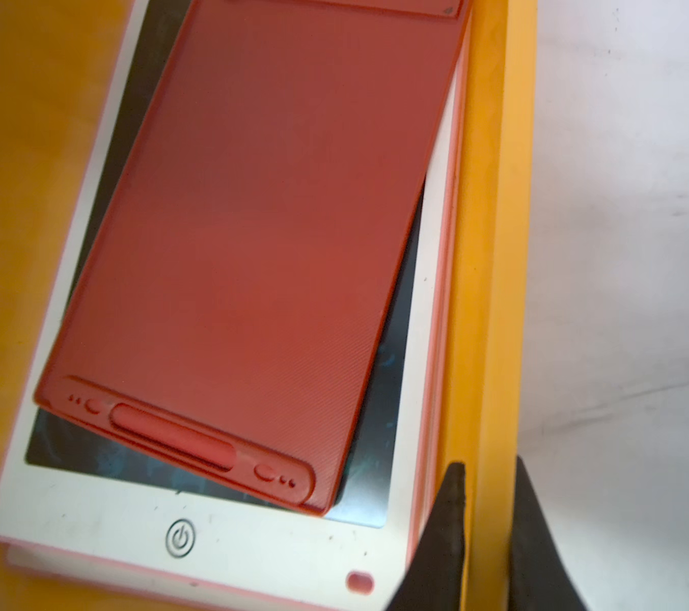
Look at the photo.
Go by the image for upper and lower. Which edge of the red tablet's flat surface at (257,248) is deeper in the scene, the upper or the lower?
upper

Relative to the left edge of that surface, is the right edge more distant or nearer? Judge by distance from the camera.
nearer

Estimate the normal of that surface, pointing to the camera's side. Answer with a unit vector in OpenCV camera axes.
x=-0.44, y=-0.14, z=-0.89

